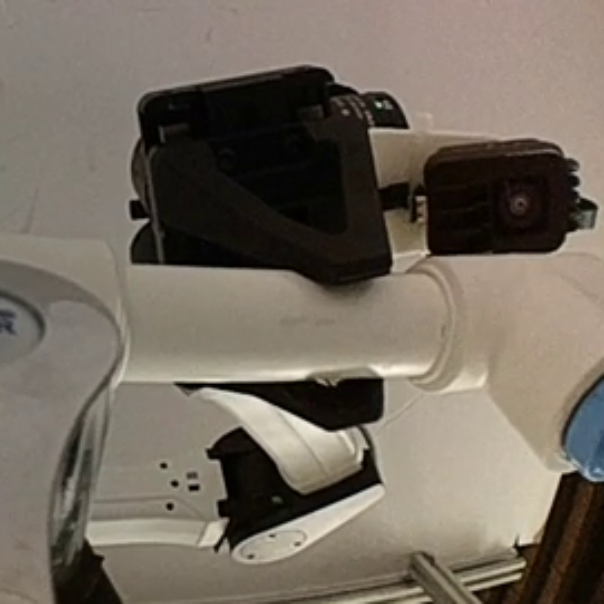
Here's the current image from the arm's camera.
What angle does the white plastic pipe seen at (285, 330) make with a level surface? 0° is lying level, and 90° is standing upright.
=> 86 deg
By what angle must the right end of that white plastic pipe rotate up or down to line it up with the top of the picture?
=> Turn it 1 deg up
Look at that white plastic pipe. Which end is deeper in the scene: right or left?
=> Right
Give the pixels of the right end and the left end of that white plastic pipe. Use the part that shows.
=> (448, 330) and (122, 324)
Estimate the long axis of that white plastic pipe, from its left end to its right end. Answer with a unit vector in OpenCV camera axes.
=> x=0.88, y=0.04, z=0.47
